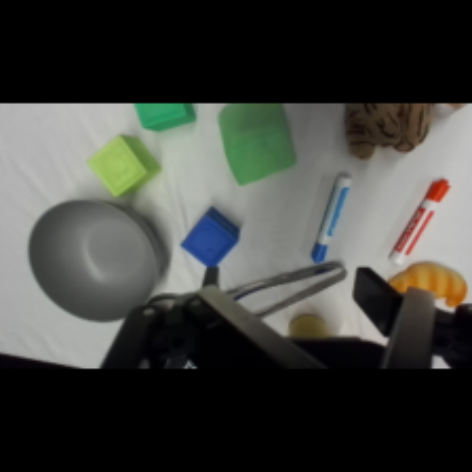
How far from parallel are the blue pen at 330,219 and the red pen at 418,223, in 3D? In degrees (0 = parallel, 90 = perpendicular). 7 degrees
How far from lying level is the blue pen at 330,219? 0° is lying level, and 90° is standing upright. 1 degree
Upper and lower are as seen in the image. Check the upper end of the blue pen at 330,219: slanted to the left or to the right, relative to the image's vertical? Right
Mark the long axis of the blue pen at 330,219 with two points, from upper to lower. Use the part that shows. 345,173 and 315,262
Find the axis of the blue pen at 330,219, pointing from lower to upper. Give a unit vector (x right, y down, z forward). [0.24, -0.94, -0.24]
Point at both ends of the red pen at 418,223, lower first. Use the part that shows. 394,262 and 444,179
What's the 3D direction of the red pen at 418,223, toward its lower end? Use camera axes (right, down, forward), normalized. [-0.34, 0.90, 0.27]
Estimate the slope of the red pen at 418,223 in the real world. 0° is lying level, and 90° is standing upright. 1 degree
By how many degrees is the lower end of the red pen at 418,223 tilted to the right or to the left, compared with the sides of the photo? 31 degrees left
